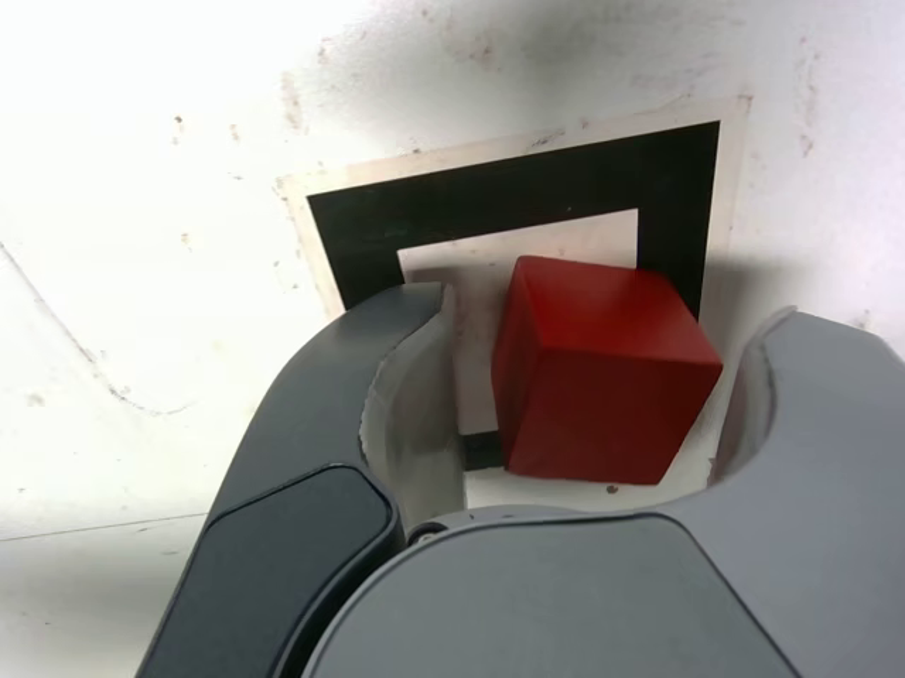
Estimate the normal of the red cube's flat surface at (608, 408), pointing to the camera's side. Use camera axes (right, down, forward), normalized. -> x=0.01, y=0.53, z=-0.85
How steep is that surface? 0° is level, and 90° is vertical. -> 5°
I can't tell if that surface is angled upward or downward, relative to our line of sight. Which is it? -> Downward
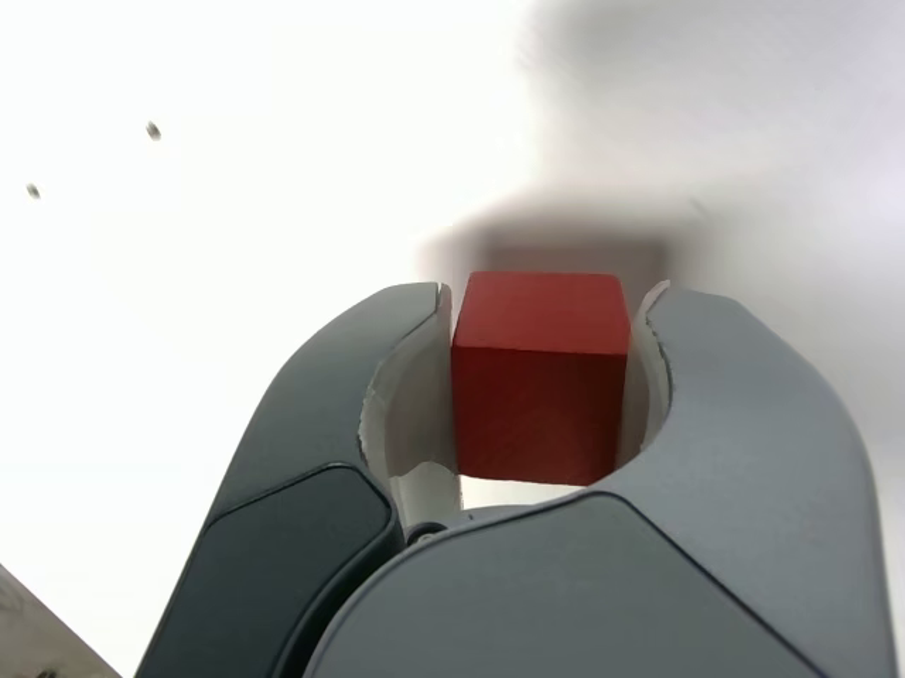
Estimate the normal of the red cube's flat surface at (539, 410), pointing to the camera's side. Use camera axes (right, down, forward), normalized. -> x=-0.17, y=0.43, z=-0.89
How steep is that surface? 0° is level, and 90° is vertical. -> 5°
